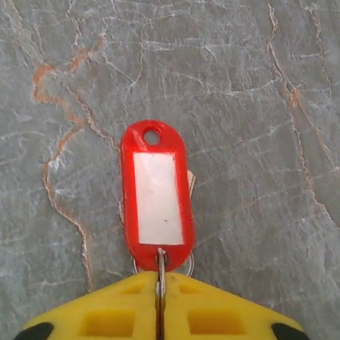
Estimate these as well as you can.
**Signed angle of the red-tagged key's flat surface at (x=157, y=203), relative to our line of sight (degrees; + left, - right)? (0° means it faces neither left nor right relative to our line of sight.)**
-12

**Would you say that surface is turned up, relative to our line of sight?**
Yes

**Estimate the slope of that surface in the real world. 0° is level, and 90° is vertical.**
8 degrees

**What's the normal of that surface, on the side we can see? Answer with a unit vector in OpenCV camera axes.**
(0.23, -0.30, -0.93)

